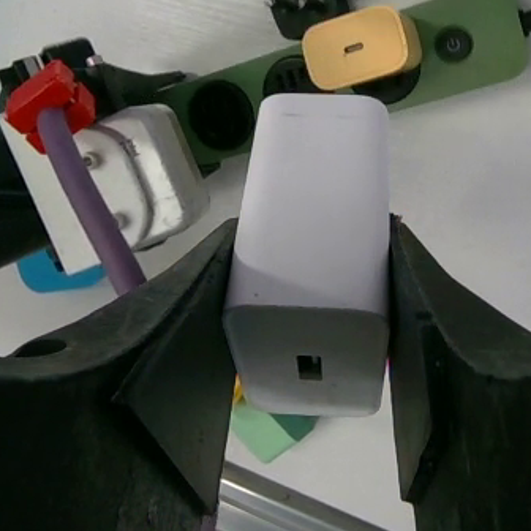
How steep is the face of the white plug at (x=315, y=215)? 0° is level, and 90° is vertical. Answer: 55 degrees.
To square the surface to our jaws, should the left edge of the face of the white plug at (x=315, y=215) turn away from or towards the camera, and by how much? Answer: Turn it 2 degrees away from the camera.
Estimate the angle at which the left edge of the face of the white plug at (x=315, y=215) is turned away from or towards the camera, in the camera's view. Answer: 0 degrees.
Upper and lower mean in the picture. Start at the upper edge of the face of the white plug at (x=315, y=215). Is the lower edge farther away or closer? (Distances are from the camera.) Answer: Closer.
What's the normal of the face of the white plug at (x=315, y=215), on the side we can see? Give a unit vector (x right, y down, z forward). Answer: [-0.06, -0.50, -0.86]
